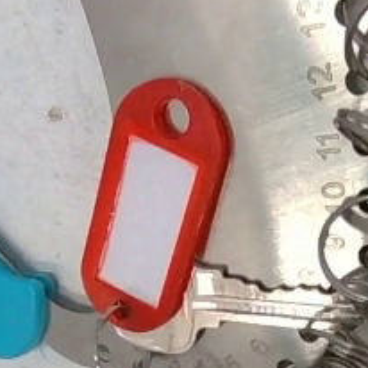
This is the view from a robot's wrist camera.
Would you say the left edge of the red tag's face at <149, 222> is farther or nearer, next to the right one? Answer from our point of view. farther
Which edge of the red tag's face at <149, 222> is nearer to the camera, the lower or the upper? the upper edge
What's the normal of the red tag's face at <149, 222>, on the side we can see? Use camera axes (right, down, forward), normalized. (-0.43, 0.13, -0.89)
